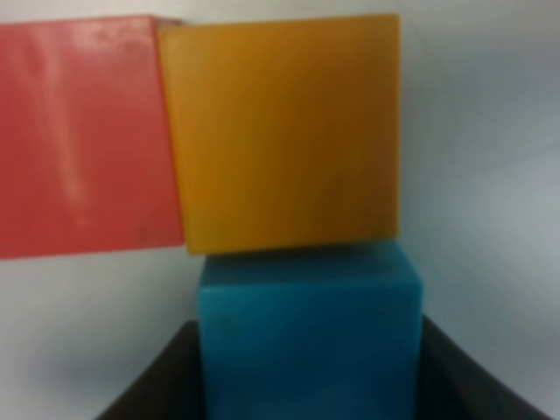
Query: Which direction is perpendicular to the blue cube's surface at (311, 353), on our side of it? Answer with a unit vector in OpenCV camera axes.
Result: x=0.02, y=0.25, z=-0.97
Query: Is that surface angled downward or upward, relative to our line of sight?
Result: Down
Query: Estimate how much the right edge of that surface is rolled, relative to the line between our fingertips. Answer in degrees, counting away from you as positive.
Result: 1
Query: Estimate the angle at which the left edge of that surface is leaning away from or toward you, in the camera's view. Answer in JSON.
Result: {"direction": "toward", "degrees": 5}
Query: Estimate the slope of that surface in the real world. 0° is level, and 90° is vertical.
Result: 7 degrees
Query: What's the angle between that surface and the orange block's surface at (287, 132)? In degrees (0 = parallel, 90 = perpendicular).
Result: 4 degrees
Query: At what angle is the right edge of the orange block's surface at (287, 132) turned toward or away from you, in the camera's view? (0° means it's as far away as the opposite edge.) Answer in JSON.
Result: {"direction": "away", "degrees": 6}
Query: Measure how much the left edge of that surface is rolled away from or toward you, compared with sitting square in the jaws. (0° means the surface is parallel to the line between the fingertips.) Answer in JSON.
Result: {"direction": "toward", "degrees": 5}
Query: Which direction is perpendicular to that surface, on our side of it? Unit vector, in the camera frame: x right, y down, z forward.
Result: x=0.09, y=0.24, z=-0.97
